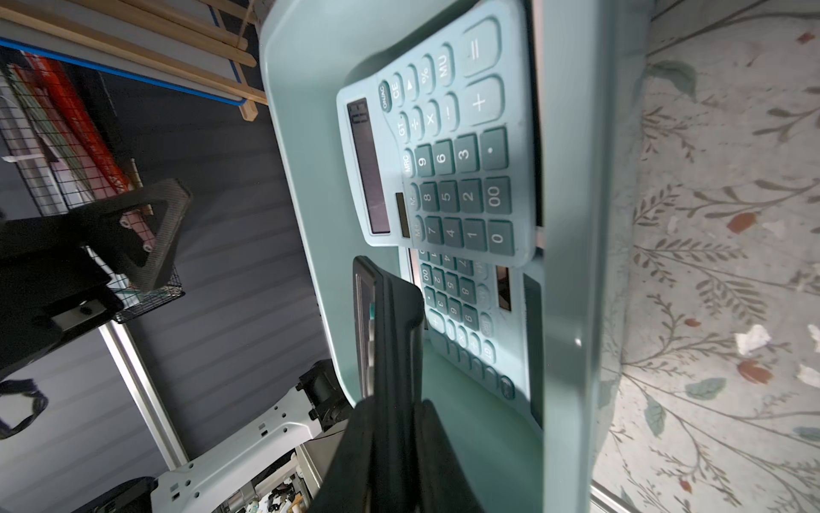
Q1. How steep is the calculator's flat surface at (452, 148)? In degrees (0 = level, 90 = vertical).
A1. 3°

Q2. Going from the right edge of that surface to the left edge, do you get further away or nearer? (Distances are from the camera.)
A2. Further away

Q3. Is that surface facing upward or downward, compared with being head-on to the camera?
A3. Down

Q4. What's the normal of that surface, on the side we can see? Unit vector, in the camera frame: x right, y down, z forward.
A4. (-0.75, 0.32, -0.58)

